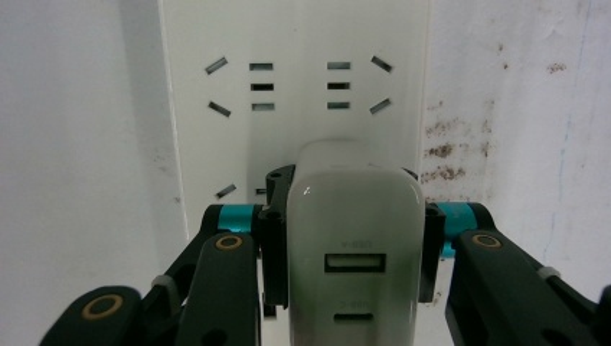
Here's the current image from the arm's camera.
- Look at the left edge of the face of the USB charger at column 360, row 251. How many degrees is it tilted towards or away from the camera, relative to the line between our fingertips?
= 1 degree towards
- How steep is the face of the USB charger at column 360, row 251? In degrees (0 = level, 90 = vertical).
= 4 degrees
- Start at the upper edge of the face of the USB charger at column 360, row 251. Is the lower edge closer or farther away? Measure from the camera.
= farther away
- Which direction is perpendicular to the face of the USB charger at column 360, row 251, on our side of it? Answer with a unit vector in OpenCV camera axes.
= [0.02, 0.20, -0.98]
